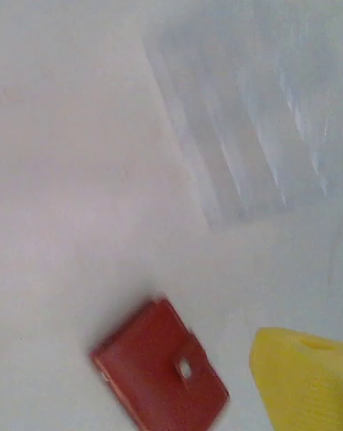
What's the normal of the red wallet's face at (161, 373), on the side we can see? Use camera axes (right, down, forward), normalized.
[0.59, -0.18, -0.78]
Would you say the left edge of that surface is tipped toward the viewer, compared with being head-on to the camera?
Yes
